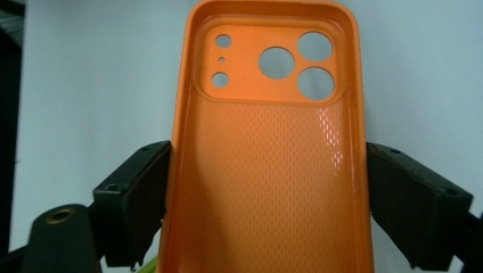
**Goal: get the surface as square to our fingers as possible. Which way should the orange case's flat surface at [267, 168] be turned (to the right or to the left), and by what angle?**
turn it 2° to the right

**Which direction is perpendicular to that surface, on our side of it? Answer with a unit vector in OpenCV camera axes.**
x=-0.02, y=-0.26, z=-0.96

